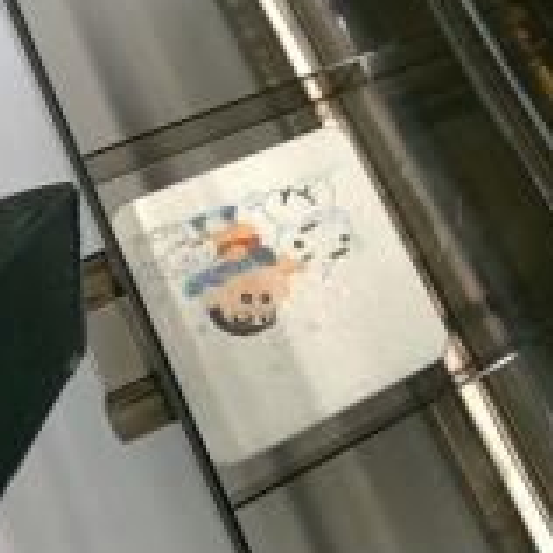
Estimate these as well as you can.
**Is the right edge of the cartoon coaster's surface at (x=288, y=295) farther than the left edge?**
yes

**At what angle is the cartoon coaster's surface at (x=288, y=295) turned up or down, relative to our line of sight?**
up by 10°

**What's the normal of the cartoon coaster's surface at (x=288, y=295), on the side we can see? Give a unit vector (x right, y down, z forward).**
[0.14, -0.20, -0.97]

